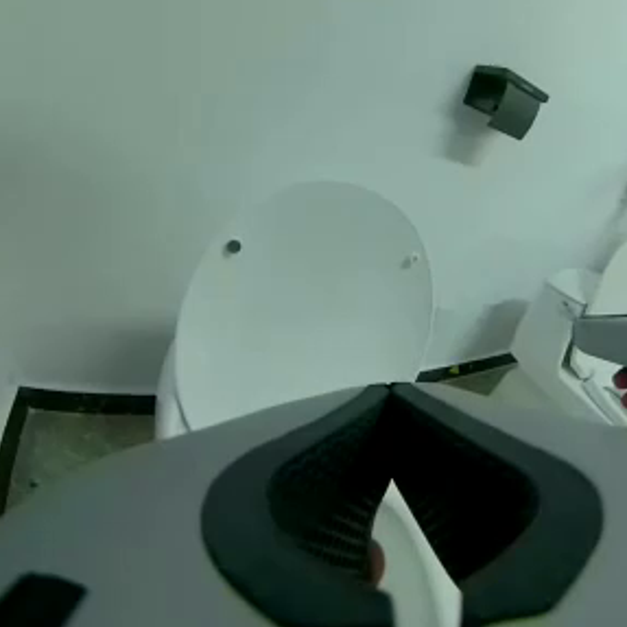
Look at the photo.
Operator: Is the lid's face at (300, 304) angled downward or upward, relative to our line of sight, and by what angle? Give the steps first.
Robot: Normal (right, down, forward): x=0.34, y=0.44, z=-0.83
Result: 27 degrees down
